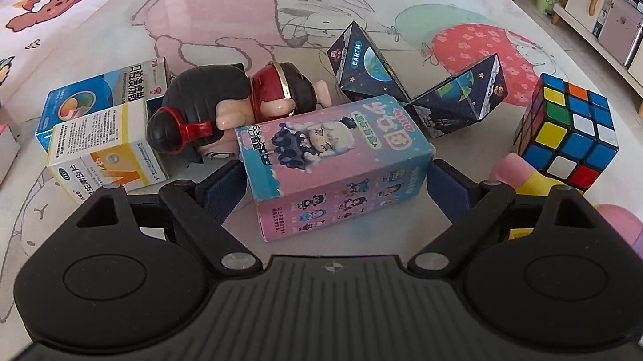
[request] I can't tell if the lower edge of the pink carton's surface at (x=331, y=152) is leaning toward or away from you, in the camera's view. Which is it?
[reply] toward me
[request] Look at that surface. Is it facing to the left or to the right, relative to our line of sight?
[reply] to the right
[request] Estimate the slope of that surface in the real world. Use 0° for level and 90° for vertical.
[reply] 5°
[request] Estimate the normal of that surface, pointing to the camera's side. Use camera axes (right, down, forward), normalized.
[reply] [0.09, -0.54, -0.84]
